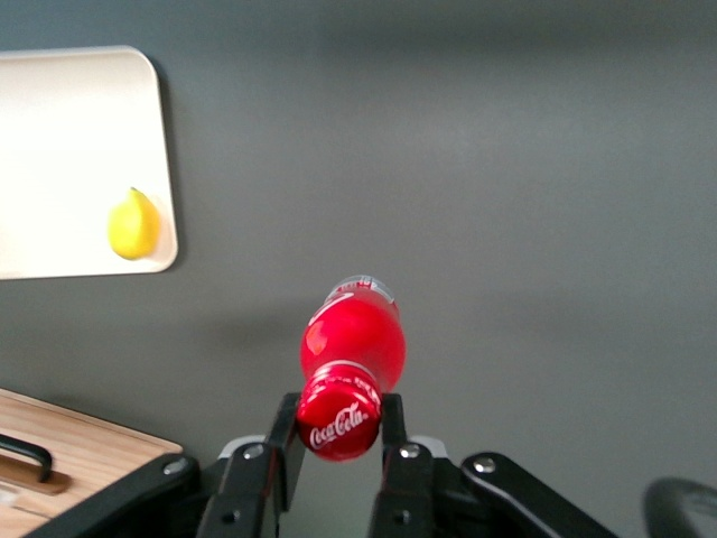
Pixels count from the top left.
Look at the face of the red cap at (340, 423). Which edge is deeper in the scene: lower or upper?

lower

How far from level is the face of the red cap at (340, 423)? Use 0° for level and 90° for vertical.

5°

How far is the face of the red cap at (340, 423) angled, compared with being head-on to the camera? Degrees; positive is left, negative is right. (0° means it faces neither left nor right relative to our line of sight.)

0

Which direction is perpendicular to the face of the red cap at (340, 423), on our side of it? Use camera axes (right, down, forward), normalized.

[0.04, 0.10, -0.99]

